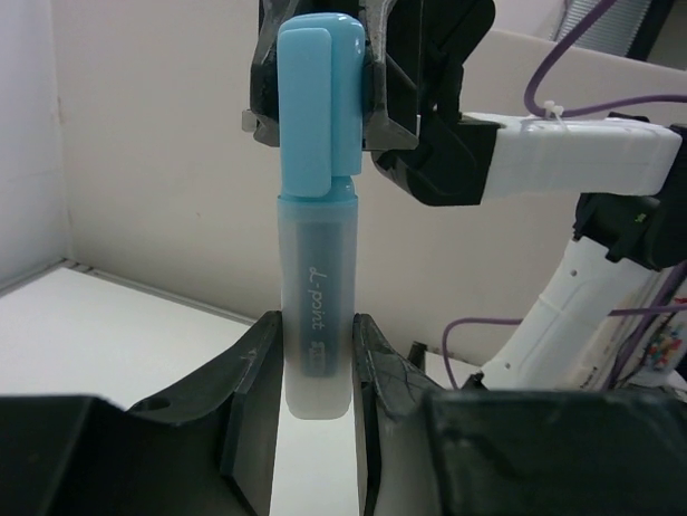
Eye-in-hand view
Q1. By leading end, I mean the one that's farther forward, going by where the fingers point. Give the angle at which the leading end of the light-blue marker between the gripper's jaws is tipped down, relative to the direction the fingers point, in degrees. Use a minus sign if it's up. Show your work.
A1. Ends: upper (324, 13); lower (314, 418)
Axis, lower to upper (right, down, forward): (0.04, -0.94, -0.35)
Fingers: (-0.02, -0.75, 0.66)
Result: -62

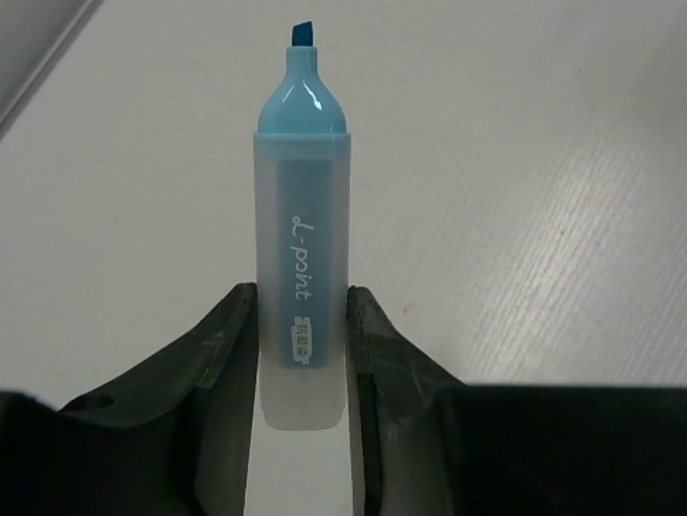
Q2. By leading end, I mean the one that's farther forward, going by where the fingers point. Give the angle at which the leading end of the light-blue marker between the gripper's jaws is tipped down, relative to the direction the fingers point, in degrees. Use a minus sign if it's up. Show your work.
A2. Ends: upper (302, 23); lower (300, 427)
Axis, lower to upper (right, down, forward): (0.03, -0.96, -0.29)
Fingers: (-0.02, -0.80, 0.60)
Result: -54

